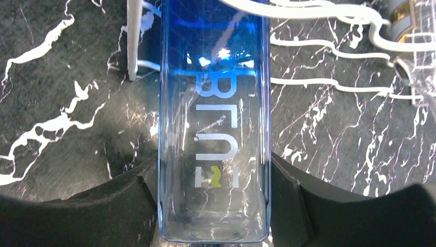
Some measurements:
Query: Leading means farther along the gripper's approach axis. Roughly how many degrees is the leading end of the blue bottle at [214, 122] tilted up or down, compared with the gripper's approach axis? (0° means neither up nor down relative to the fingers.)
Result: 36 degrees up
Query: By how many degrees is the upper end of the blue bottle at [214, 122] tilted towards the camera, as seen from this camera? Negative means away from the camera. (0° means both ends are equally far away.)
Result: -7
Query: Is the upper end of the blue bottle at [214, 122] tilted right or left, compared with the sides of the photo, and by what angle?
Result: 0 degrees
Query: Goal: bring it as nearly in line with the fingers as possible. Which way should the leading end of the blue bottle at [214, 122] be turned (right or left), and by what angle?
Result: turn it 1 degree left
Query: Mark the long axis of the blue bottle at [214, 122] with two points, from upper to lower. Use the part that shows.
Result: [214, 0] and [214, 243]
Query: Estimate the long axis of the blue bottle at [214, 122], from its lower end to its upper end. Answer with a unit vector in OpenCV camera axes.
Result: x=0.00, y=-1.00, z=0.09
